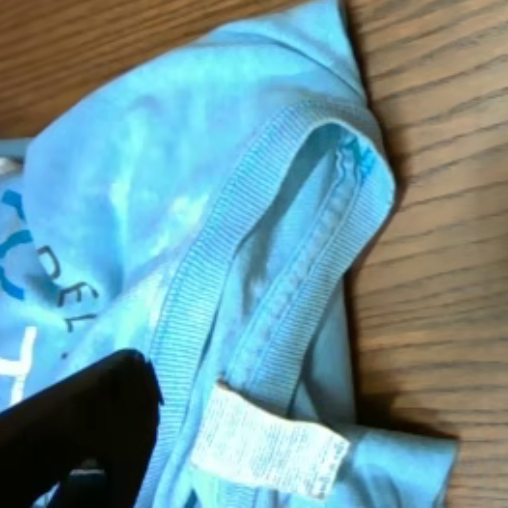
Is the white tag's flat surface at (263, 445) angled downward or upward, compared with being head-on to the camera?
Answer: Downward.
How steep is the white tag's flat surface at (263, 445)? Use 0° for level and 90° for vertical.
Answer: 15 degrees.
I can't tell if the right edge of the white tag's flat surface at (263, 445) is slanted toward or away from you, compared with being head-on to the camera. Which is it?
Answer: Toward me.
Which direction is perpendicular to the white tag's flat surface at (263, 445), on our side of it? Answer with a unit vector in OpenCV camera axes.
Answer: [-0.31, 0.15, -0.94]
